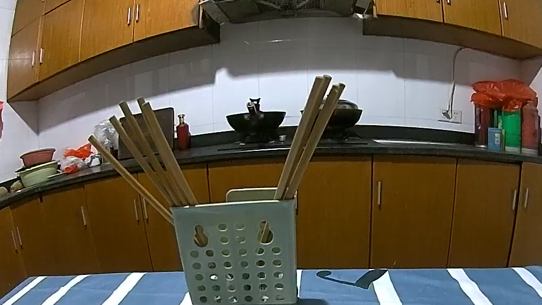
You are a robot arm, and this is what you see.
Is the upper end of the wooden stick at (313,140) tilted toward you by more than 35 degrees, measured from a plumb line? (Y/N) N
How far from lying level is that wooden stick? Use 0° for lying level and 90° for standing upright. 59 degrees.
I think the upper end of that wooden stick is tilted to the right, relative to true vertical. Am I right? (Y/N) Y
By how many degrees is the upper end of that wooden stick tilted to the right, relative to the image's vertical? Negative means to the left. 24
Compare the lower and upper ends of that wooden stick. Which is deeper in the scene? Lower.
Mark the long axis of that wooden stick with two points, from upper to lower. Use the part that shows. (339,82) and (287,199)
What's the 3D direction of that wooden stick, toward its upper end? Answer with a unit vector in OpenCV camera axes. [0.29, -0.85, -0.45]
